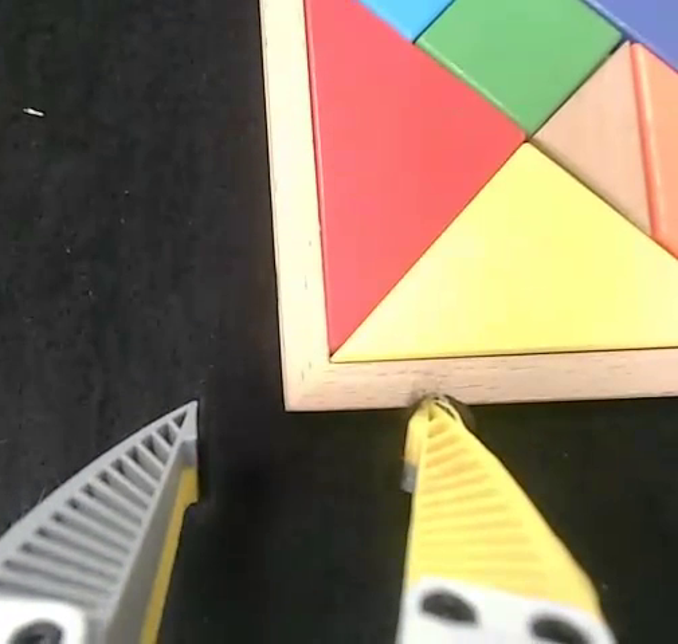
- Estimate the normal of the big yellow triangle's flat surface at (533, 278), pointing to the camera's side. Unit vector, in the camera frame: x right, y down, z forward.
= (0.15, -0.14, -0.98)
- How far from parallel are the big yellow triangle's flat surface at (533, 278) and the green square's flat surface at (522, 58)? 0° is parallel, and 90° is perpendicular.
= 1 degree
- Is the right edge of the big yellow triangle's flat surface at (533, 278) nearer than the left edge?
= No
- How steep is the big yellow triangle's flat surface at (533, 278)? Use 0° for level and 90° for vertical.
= 1 degree
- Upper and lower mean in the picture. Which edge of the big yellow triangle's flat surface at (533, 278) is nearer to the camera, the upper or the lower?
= Lower
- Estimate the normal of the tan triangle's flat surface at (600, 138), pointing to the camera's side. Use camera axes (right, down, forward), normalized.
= (0.15, -0.14, -0.98)
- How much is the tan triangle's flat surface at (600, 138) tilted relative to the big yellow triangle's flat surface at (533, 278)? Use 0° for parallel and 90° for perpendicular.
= 0 degrees
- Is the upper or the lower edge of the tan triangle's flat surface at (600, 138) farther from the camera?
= Upper
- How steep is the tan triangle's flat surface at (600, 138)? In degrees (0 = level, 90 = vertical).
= 1 degree
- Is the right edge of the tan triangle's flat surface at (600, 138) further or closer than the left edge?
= Further
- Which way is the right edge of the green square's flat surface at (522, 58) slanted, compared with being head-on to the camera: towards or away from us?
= Away
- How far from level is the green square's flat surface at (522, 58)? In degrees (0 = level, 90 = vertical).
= 1 degree
